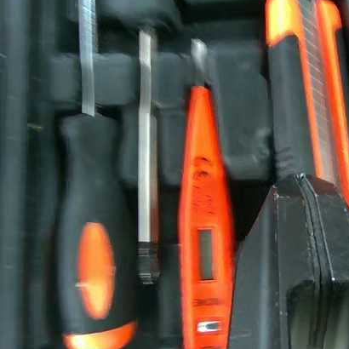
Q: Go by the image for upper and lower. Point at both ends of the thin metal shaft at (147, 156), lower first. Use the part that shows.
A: (149, 282) and (146, 27)
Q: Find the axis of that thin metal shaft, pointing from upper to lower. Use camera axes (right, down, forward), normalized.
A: [0.02, 1.00, -0.07]
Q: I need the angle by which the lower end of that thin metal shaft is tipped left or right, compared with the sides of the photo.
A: 1° right
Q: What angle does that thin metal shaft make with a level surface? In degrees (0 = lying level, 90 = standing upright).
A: 5°
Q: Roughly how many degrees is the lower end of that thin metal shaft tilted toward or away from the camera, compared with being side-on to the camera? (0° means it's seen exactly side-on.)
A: 8° toward
